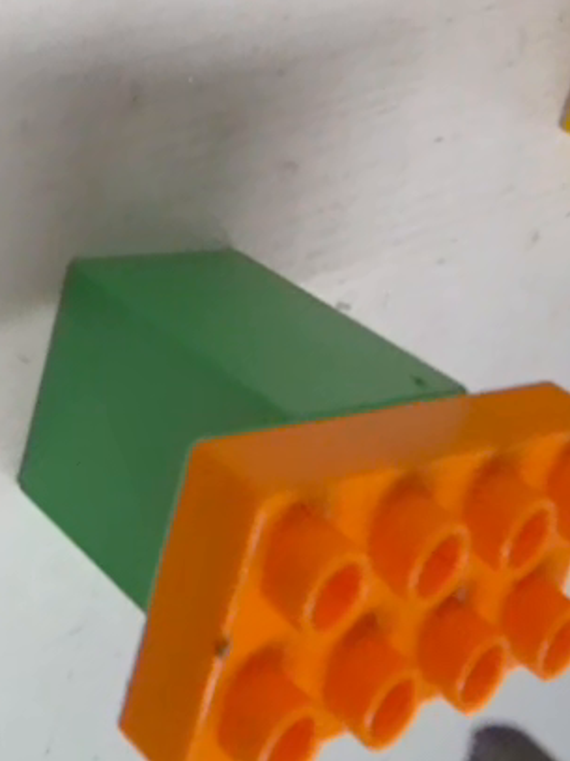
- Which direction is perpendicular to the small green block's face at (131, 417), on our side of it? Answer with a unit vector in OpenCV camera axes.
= x=-0.59, y=0.14, z=-0.80
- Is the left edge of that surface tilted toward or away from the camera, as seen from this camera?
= away
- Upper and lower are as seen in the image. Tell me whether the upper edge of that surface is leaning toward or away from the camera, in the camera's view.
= toward
